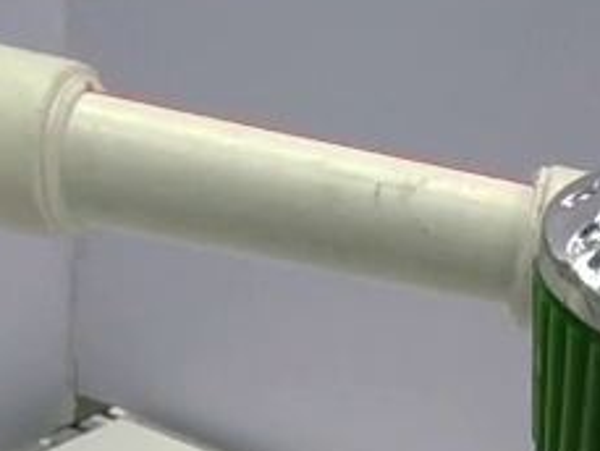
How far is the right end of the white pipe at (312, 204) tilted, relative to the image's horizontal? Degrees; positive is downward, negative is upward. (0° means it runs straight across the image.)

13

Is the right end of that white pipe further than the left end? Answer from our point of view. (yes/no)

no

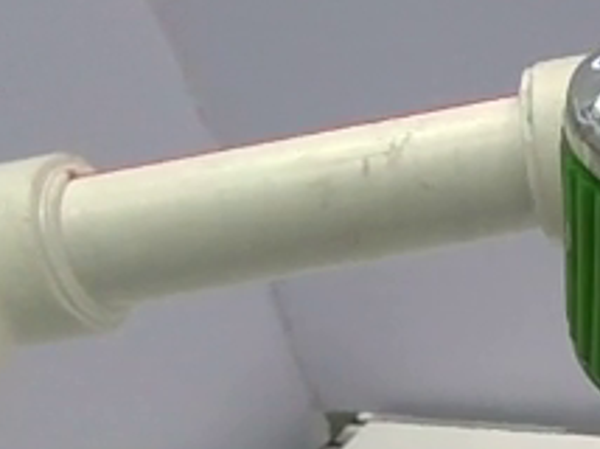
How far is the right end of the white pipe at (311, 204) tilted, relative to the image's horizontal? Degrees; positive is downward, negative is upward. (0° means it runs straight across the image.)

-11

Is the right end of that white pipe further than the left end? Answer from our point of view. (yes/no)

no

